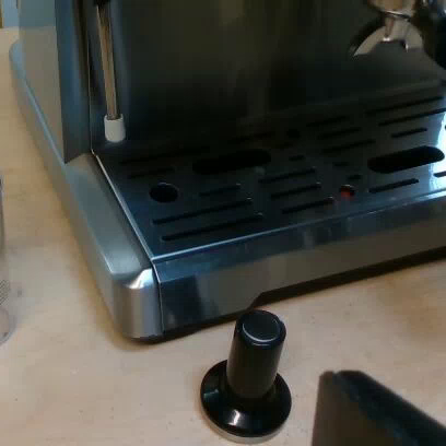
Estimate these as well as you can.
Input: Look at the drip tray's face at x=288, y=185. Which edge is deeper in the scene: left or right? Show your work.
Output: Normal (right, down, forward): (0.12, -0.74, -0.66)
Result: The right edge.
